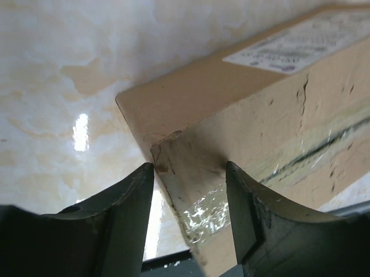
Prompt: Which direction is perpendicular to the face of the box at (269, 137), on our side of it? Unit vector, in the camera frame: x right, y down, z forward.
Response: [0.41, 0.38, -0.83]

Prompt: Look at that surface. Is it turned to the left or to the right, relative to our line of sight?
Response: right

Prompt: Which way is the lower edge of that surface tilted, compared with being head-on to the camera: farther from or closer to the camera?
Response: farther

